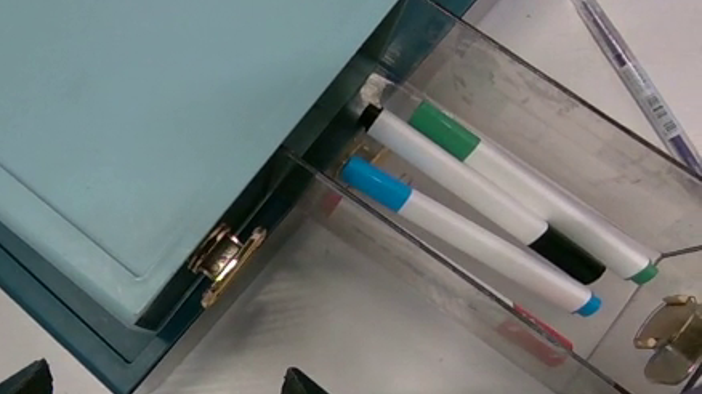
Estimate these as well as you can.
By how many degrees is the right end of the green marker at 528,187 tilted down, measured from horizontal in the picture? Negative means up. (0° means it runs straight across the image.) 34
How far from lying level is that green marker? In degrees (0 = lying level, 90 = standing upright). 3 deg
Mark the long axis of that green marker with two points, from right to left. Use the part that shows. 656,274 and 415,111
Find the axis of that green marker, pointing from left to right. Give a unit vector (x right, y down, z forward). [0.81, 0.58, 0.00]
